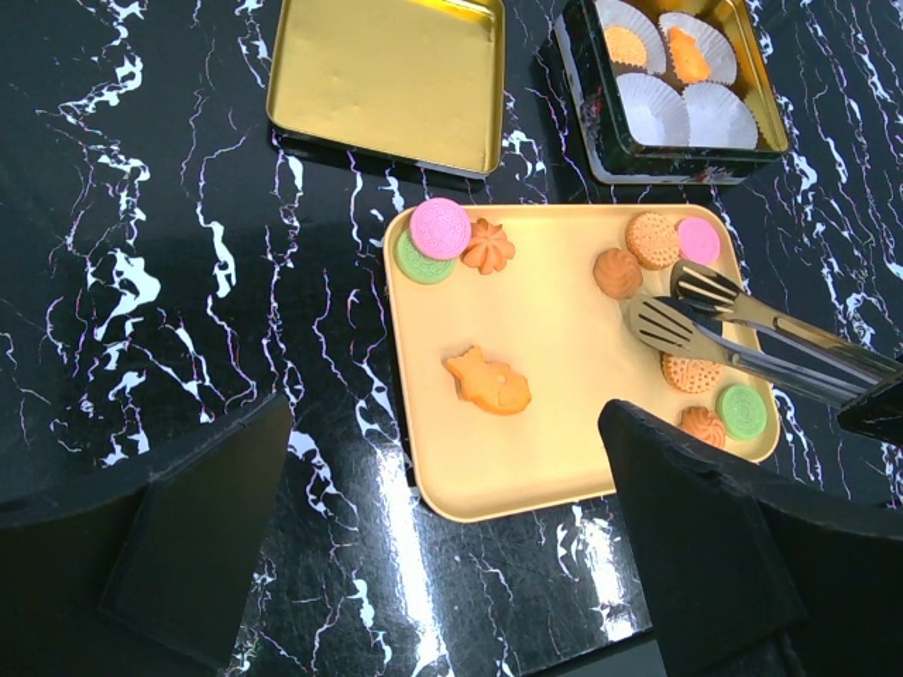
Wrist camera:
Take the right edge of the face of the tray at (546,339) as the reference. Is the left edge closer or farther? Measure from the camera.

closer

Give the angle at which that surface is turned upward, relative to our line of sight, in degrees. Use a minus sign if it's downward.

16

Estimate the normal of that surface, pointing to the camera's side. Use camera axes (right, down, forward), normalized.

x=0.29, y=-0.24, z=-0.92

